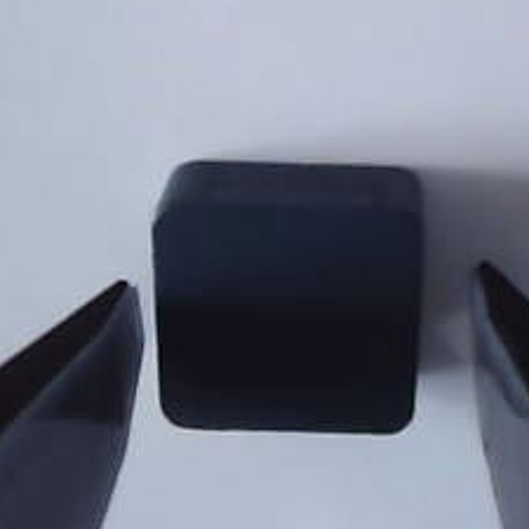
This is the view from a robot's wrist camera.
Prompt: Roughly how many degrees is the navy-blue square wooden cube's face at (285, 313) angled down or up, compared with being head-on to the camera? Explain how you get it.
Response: Normal (right, down, forward): (-0.19, 0.41, -0.89)
Result: Down by 27 degrees

